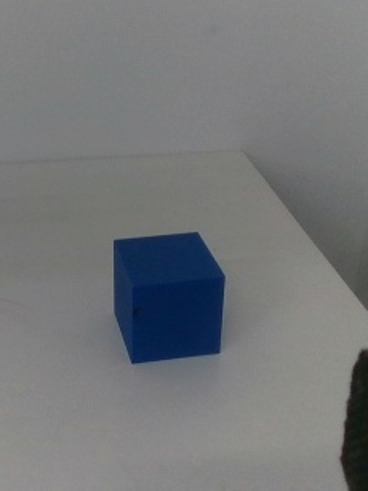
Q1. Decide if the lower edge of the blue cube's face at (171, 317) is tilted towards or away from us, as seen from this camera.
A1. Away

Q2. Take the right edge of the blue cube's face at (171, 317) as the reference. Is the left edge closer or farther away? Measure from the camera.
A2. Closer

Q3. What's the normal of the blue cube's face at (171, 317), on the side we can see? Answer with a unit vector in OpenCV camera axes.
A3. (0.26, 0.50, -0.82)

